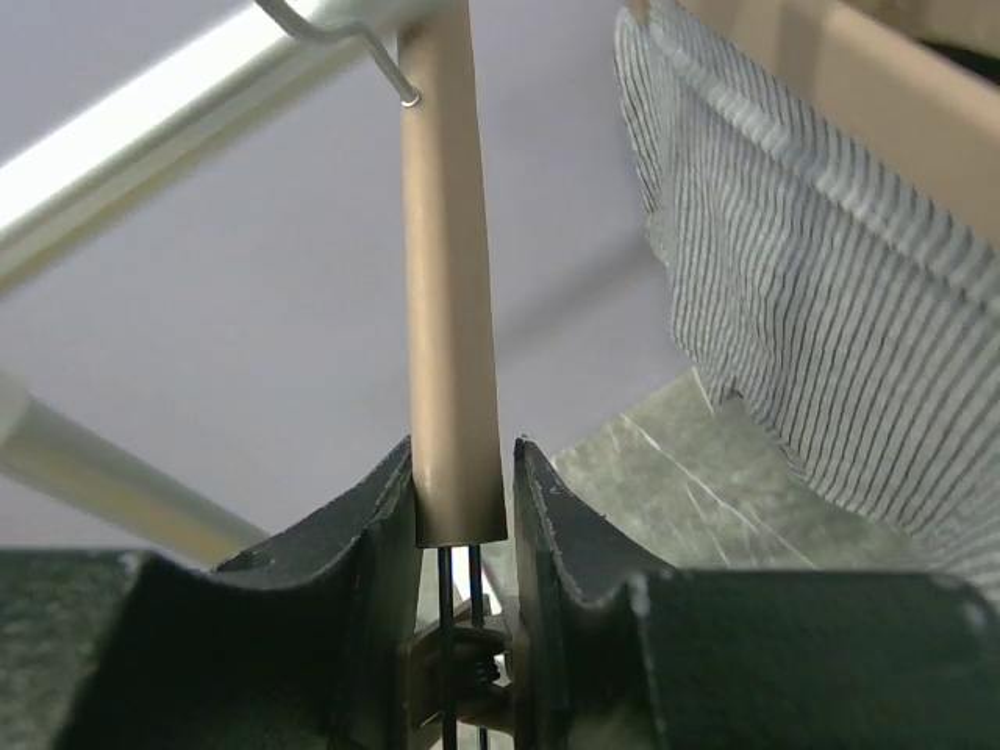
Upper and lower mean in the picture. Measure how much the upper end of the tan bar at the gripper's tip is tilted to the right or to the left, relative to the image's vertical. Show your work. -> Ends: upper [436, 1]; lower [462, 545]
Result: To the left by 3°.
